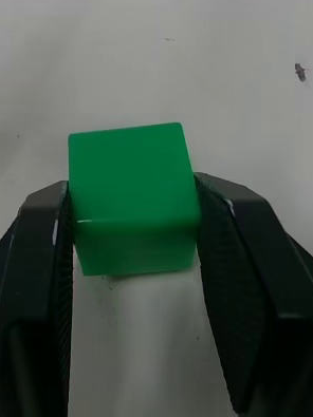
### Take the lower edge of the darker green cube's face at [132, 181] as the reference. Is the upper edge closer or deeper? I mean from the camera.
Deeper

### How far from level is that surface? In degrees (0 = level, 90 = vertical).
7 degrees

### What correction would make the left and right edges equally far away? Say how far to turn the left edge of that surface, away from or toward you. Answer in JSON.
{"turn": "toward", "degrees": 4}

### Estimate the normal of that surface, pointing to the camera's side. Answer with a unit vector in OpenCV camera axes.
x=-0.01, y=-0.49, z=-0.87

